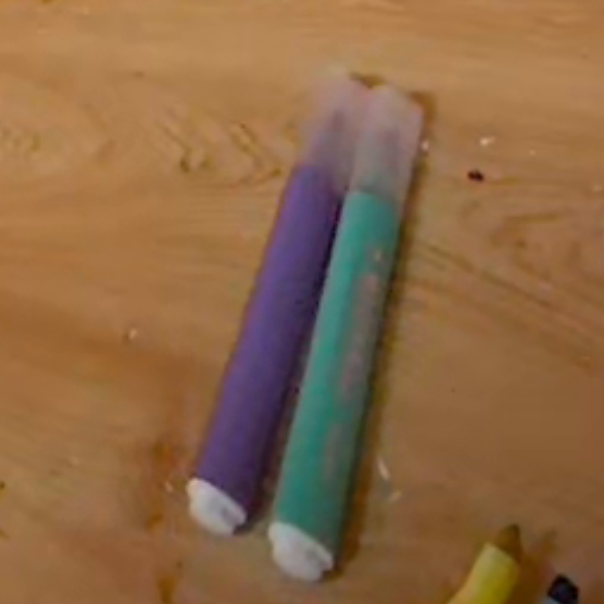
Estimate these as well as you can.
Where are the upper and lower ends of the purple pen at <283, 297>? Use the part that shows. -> <346, 76> and <216, 534>
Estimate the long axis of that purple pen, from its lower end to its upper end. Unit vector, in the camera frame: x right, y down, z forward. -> x=0.31, y=-0.82, z=0.49
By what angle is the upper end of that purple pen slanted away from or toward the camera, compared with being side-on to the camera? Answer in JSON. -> {"direction": "away", "degrees": 30}
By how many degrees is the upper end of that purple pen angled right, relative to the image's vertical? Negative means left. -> 16
